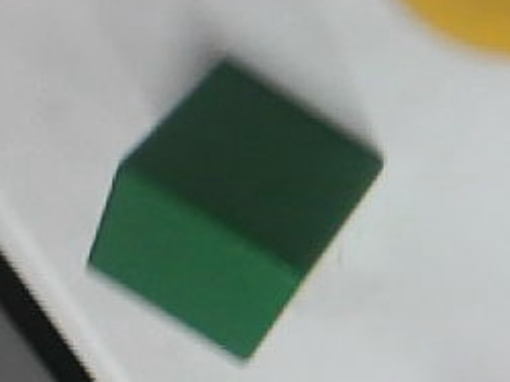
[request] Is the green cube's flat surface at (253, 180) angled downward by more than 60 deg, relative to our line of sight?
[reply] no
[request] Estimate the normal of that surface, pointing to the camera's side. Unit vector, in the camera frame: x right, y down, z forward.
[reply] [0.25, -0.58, -0.77]
